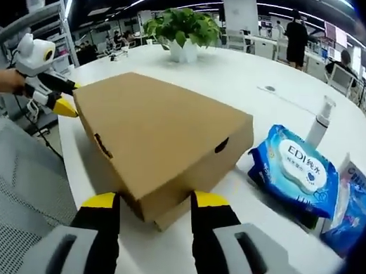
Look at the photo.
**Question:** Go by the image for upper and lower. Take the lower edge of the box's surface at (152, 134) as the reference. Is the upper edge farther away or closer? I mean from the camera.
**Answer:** farther away

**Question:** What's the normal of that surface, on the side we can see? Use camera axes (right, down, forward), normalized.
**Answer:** x=0.01, y=-0.79, z=-0.61

